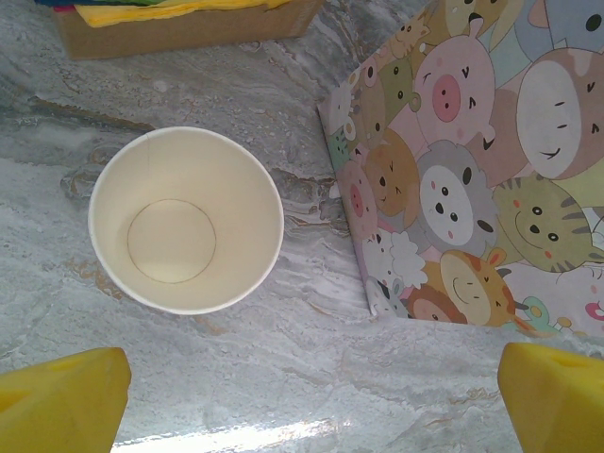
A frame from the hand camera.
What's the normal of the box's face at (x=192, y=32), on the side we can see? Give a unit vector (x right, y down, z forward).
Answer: (0.30, 0.95, 0.11)
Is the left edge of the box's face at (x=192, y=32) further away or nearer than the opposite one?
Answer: nearer
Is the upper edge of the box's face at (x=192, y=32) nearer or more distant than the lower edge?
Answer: nearer
